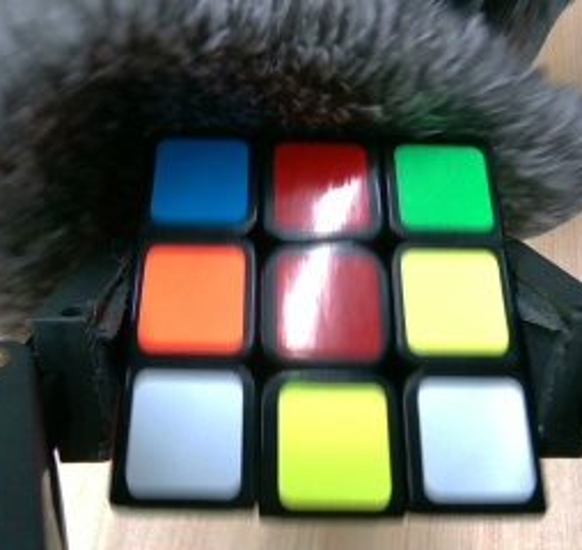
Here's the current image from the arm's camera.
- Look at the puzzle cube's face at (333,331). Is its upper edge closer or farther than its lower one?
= farther
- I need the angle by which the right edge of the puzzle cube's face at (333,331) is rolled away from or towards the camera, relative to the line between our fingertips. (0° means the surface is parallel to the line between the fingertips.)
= towards by 1 degree
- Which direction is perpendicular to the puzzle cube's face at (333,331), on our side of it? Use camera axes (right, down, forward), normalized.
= x=0.02, y=-0.37, z=-0.93
